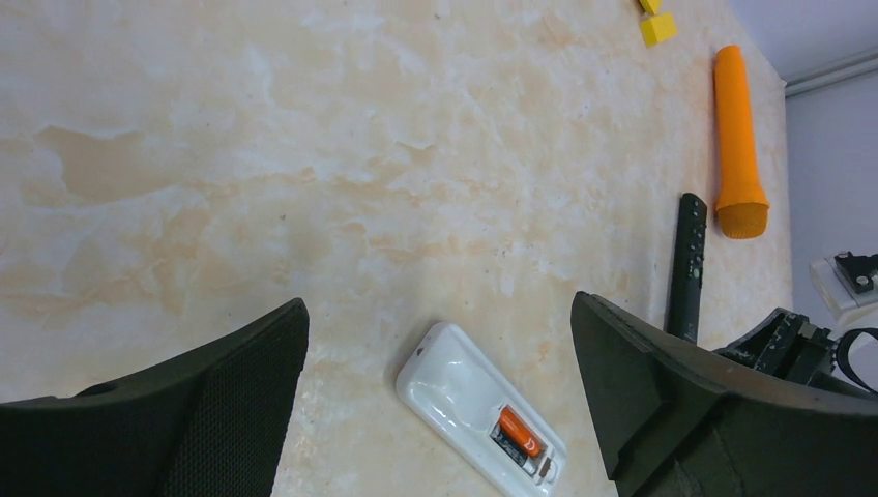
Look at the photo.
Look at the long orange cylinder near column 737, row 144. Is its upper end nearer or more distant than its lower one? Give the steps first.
Ends: upper column 729, row 46; lower column 745, row 238
Axis, lower to upper (right, down, forward): (0.12, -0.95, 0.28)
Result: more distant
